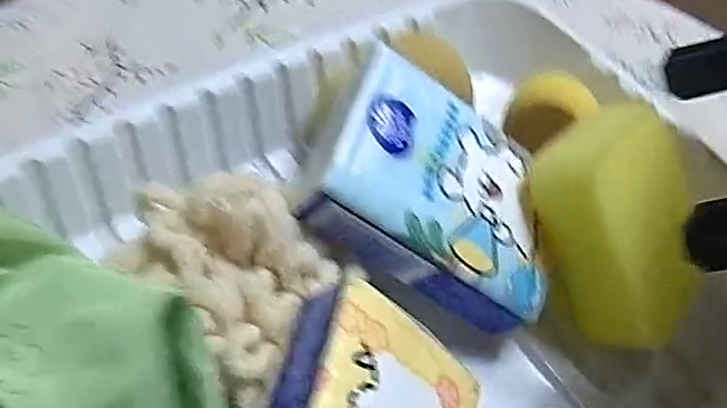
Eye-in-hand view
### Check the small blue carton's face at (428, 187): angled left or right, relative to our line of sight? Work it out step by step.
Normal (right, down, forward): (0.44, -0.34, -0.83)
Result: Right.

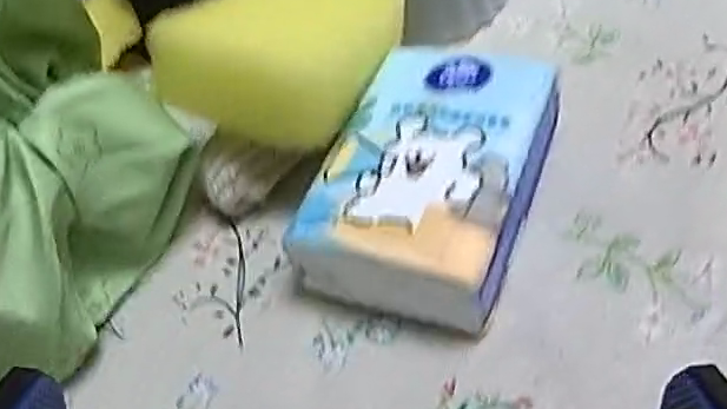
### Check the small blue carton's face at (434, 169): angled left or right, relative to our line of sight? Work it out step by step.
Normal (right, down, forward): (-0.24, -0.61, -0.76)
Result: Left.

